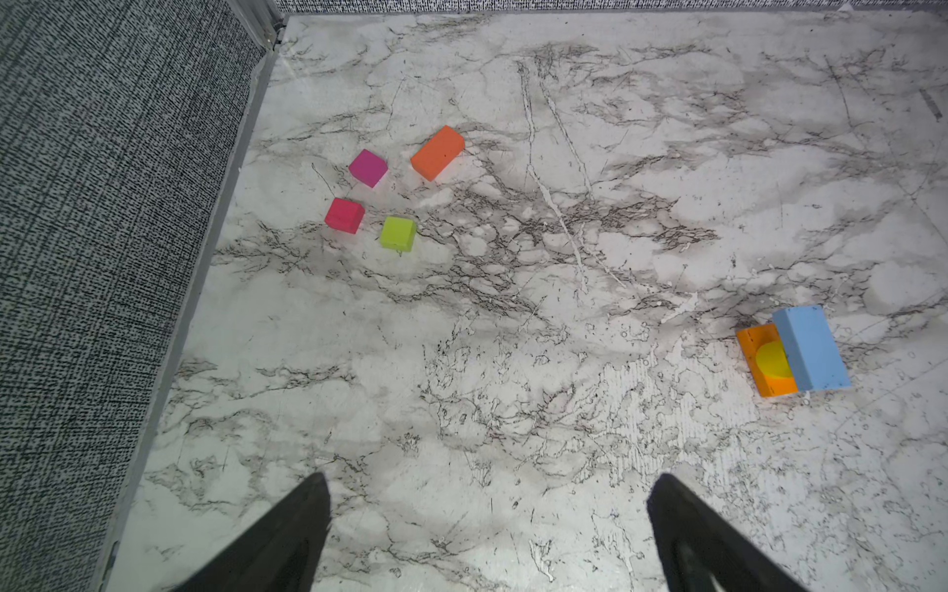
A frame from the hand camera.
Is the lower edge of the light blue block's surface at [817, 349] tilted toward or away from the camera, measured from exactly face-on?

toward

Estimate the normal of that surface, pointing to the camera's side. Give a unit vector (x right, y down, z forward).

x=-0.07, y=-0.34, z=-0.94

